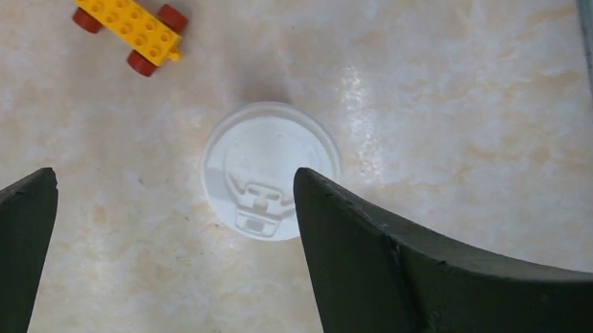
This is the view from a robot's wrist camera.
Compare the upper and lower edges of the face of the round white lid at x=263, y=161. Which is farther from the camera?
Lower.
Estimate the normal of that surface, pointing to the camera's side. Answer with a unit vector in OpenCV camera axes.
(0.07, 0.24, -0.97)
